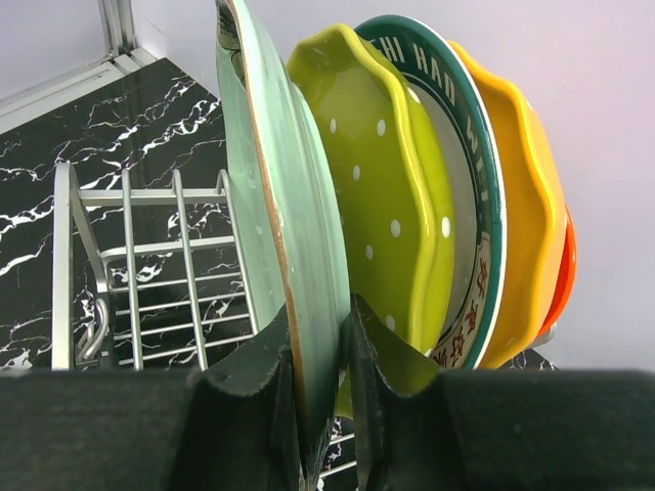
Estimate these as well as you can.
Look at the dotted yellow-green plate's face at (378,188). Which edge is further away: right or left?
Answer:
Left
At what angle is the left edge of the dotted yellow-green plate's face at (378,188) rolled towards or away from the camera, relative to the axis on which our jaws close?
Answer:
65° away
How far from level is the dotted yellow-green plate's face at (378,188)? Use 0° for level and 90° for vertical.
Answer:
88°
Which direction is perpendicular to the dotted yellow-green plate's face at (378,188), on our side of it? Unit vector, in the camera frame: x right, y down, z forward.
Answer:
x=-0.91, y=0.04, z=-0.40
